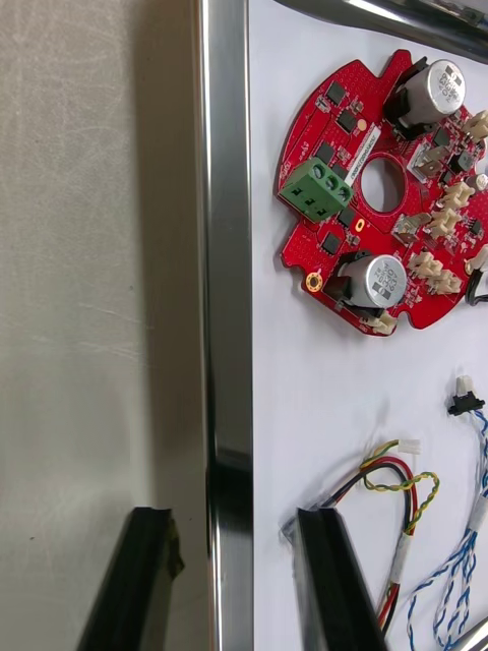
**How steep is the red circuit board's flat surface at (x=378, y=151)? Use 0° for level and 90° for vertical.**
10 deg

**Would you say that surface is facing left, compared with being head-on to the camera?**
Nope

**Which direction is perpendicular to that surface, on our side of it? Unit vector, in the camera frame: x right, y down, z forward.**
x=0.37, y=0.10, z=-0.93

